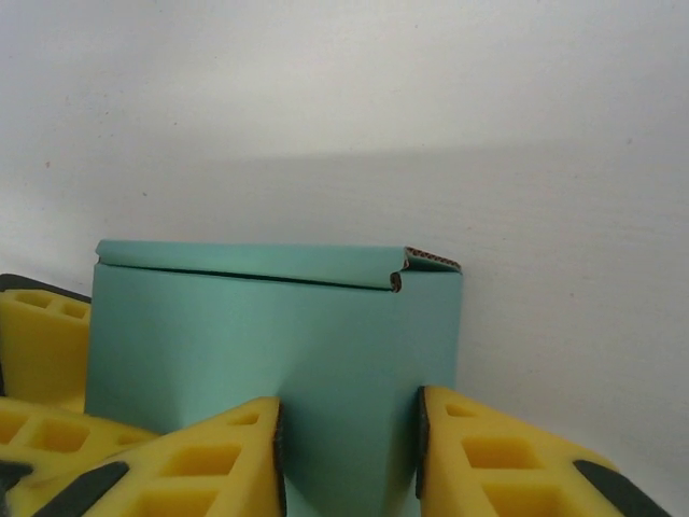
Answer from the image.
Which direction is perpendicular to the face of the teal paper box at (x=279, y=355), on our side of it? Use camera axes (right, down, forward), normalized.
x=-0.47, y=-0.06, z=-0.88
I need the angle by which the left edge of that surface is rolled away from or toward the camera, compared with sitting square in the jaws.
Away by 27 degrees
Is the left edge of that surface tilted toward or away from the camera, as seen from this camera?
Away
